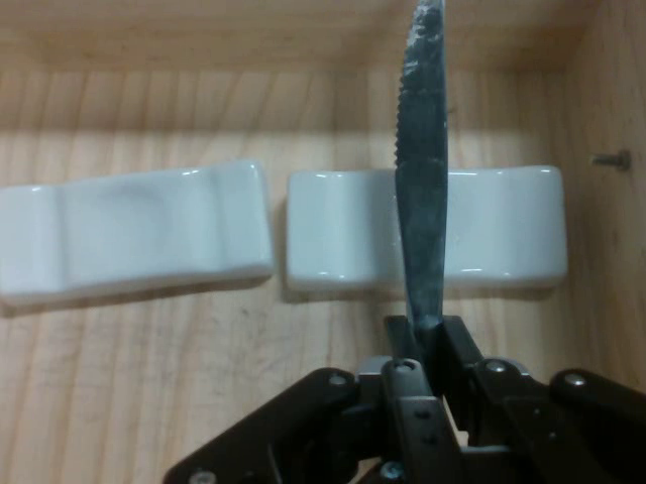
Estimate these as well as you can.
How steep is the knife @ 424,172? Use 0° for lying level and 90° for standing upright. 17°
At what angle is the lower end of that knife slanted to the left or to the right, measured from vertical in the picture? 0°
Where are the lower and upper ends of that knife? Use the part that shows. 425,333 and 423,0
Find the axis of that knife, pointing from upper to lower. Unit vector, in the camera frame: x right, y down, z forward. [0.00, 1.00, -0.02]
